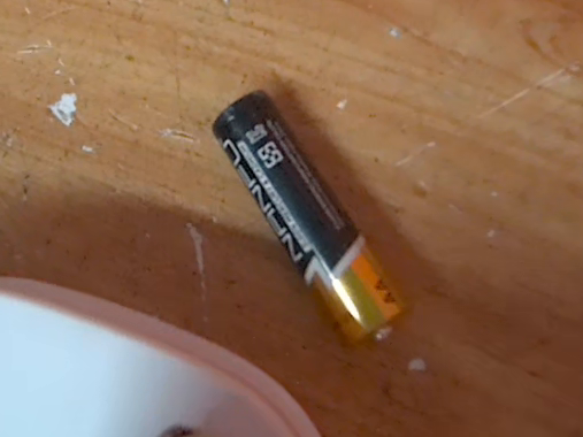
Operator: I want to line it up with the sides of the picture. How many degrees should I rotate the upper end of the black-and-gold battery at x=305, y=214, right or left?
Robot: Turn it right by 32 deg.
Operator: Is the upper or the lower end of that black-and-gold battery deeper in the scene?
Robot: Upper.
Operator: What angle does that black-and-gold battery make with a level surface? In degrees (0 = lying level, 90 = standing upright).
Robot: 1 deg.
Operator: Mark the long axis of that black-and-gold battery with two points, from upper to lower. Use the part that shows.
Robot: x=234, y=102 and x=381, y=335
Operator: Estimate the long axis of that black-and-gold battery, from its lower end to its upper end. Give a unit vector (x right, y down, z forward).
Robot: [-0.54, -0.82, 0.17]
